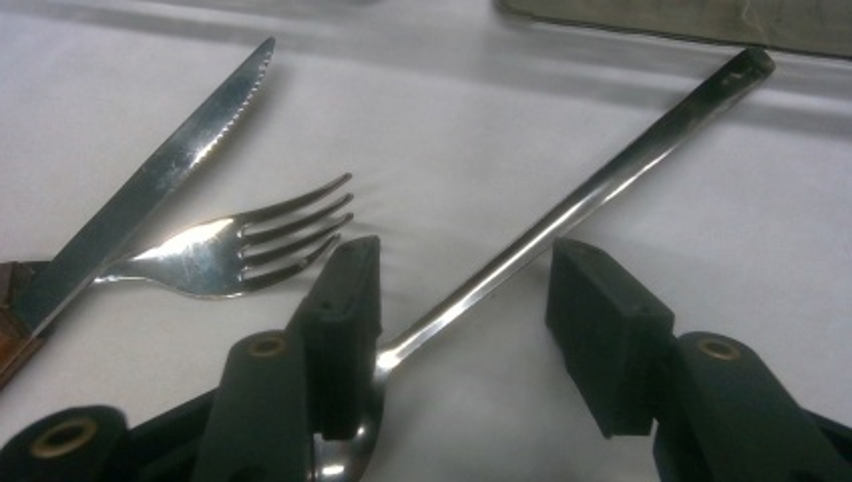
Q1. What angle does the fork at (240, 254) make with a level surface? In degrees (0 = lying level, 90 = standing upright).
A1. 2 deg.

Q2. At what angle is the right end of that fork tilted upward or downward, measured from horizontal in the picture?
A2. 9 deg up.

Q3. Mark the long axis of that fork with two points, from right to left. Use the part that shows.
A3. (360, 236) and (92, 277)

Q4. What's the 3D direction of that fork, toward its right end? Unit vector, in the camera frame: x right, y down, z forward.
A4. x=0.99, y=-0.15, z=-0.05

